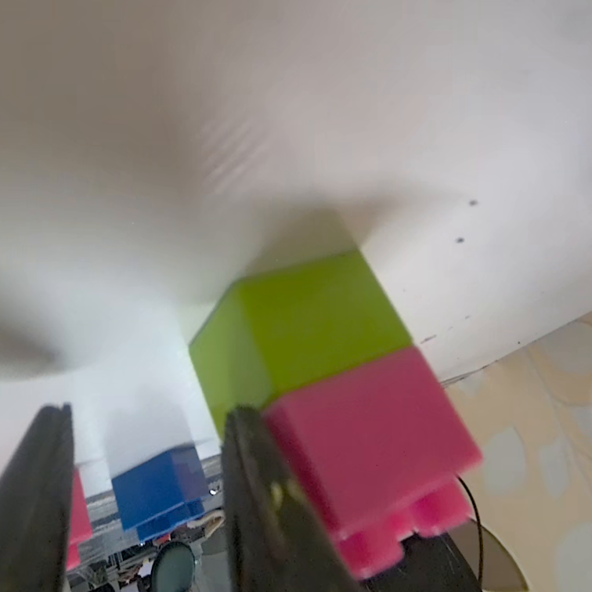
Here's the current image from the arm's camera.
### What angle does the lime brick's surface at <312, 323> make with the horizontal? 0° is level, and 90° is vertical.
87 degrees

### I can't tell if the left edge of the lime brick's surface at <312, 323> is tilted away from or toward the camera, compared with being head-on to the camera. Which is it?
toward

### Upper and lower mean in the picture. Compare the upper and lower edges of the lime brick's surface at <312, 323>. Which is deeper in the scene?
upper

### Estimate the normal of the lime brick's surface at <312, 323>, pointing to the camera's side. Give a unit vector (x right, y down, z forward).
[0.40, -0.49, -0.77]

